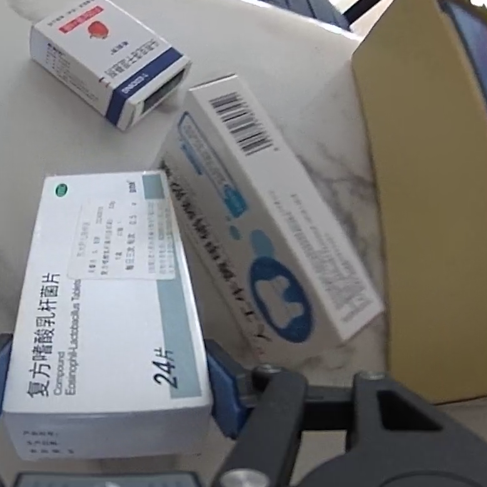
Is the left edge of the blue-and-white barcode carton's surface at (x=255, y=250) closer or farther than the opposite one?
farther
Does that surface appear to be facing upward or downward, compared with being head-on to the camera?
downward
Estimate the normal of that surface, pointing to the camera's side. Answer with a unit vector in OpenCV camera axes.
[-0.76, 0.40, -0.51]
